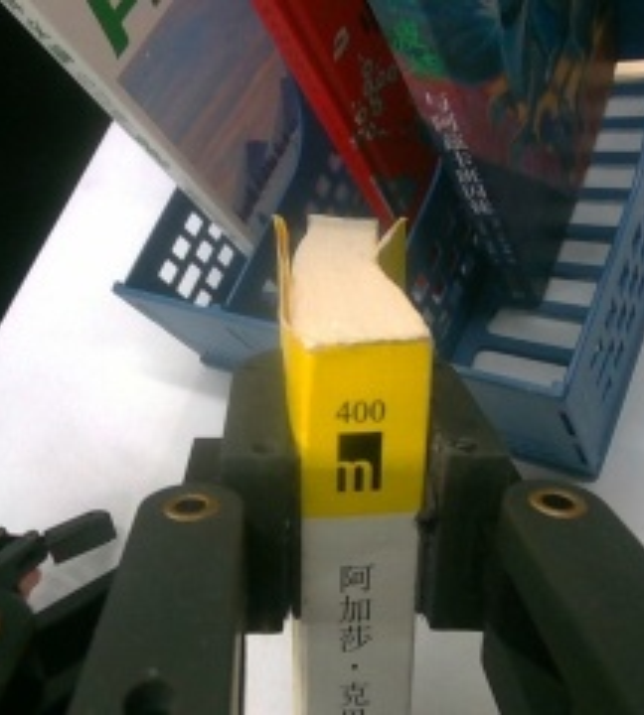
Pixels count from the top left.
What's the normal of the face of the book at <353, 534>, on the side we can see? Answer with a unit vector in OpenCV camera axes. [0.13, 0.27, -0.95]
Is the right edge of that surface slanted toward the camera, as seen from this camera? no
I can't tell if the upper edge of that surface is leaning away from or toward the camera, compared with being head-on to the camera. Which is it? toward
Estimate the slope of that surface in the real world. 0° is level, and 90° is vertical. 54 degrees
